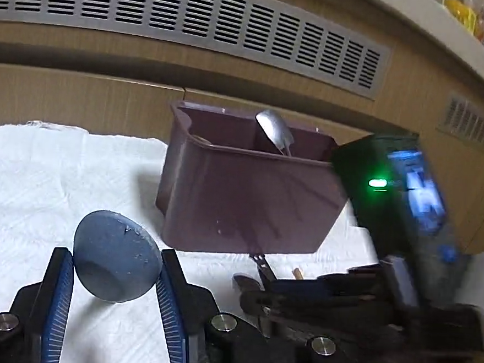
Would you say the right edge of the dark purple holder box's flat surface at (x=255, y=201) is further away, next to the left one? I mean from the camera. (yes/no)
yes

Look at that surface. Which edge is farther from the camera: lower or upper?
lower

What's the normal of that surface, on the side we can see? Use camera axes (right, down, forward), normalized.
x=0.34, y=0.56, z=-0.75

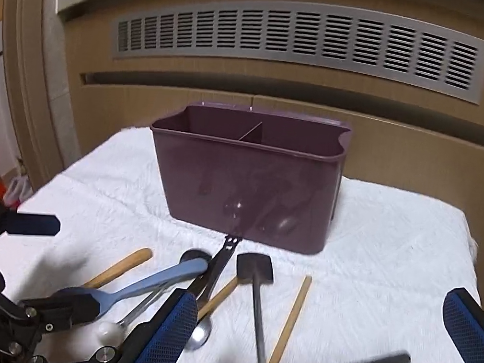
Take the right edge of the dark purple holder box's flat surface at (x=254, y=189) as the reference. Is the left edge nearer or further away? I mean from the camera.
further away

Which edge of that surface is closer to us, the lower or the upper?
upper

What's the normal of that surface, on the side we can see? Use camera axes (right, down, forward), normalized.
x=-0.42, y=0.50, z=-0.76

